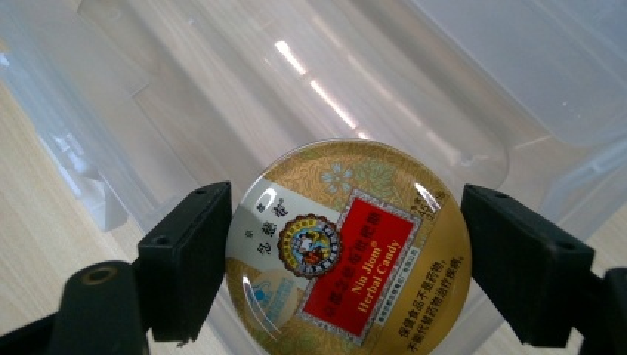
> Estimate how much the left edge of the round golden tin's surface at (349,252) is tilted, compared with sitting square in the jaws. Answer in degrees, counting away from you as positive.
3
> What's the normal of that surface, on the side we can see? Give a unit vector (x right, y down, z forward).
[-0.04, -0.02, -1.00]
